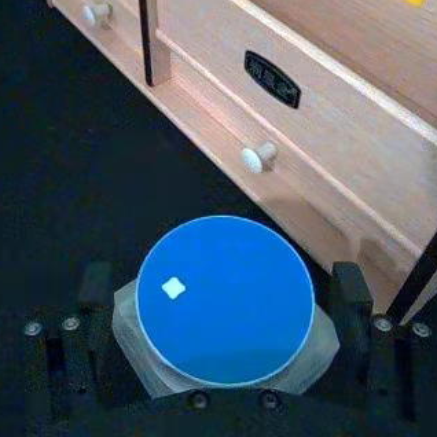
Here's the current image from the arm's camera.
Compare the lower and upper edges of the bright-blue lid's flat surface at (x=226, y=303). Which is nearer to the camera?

Lower.

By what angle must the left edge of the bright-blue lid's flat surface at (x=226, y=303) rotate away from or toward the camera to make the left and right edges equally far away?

Turn it 1 degree away from the camera.

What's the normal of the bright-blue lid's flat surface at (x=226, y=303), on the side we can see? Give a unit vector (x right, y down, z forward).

[0.00, -0.49, -0.87]

